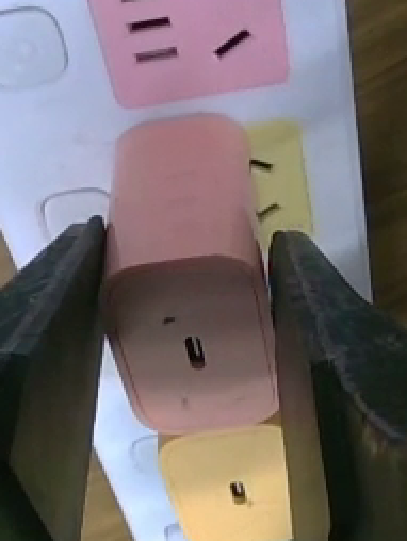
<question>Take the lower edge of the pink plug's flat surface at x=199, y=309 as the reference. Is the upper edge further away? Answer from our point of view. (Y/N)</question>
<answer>N</answer>
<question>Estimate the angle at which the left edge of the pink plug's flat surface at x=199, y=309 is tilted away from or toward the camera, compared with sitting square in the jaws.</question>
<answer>4° toward</answer>
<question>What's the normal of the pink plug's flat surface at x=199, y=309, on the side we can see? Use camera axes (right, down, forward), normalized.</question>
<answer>[0.05, 0.62, -0.79]</answer>
